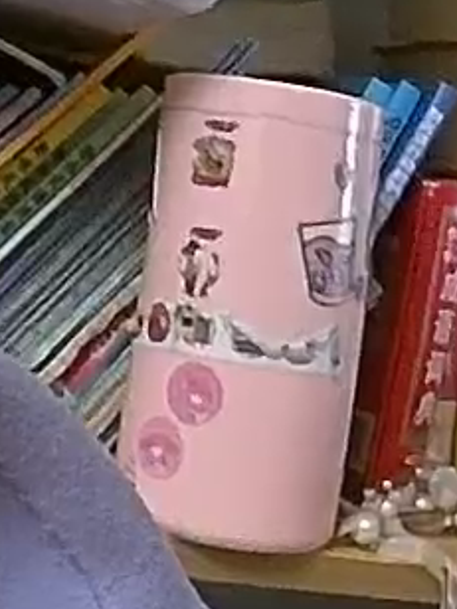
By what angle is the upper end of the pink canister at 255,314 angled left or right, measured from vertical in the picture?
6 deg right.
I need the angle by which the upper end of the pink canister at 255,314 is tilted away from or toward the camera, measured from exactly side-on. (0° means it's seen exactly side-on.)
2 deg toward.
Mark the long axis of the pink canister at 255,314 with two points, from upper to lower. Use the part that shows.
275,81 and 225,547
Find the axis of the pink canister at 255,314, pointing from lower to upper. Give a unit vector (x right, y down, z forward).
[0.12, -0.99, -0.03]
